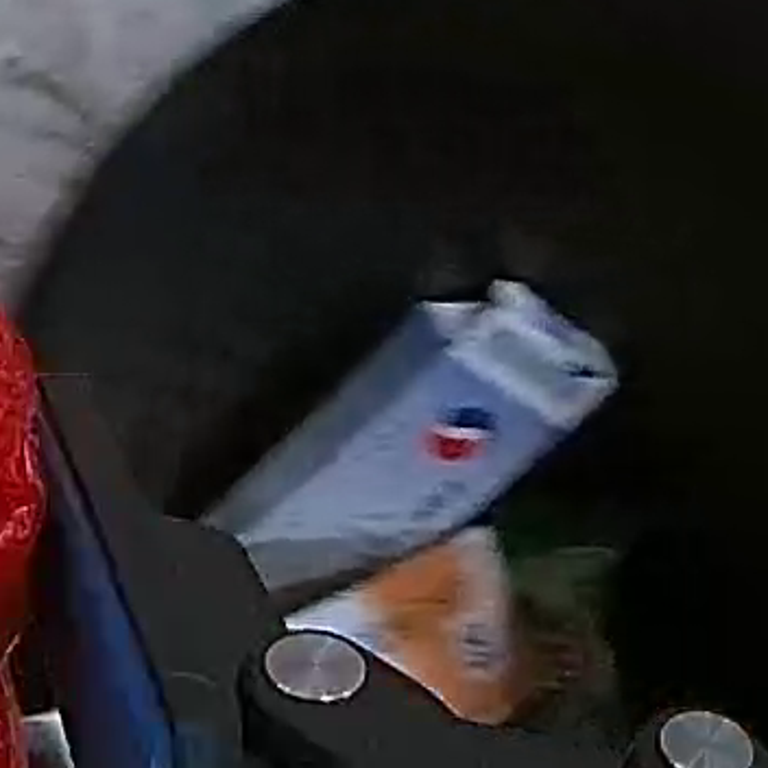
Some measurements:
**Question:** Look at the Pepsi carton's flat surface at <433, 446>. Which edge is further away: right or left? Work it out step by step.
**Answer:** Normal (right, down, forward): x=0.15, y=0.59, z=-0.79
Result: right

